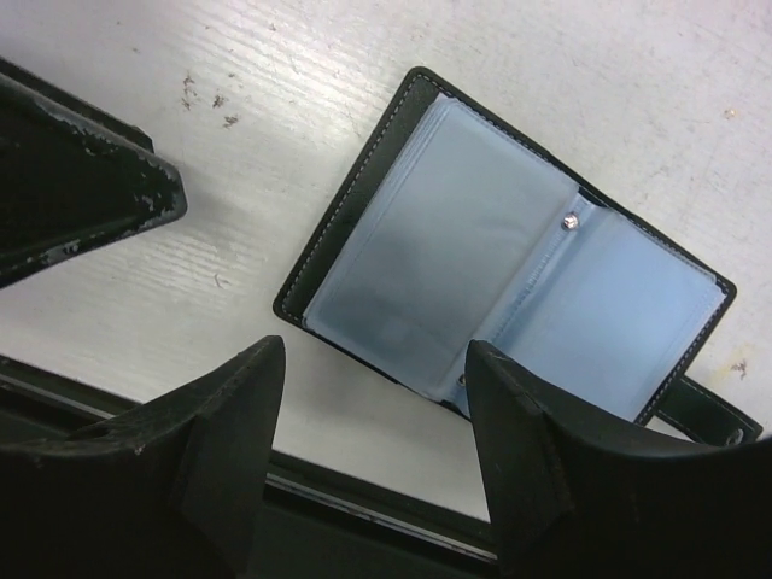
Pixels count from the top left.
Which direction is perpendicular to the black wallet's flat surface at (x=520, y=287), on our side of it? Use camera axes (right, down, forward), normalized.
(0.05, 0.20, -0.98)
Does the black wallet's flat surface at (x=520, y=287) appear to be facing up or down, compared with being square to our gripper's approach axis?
up
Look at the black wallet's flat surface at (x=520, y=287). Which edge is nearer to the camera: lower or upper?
upper
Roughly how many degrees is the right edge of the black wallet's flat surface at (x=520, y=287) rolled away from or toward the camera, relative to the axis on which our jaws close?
away by 2 deg
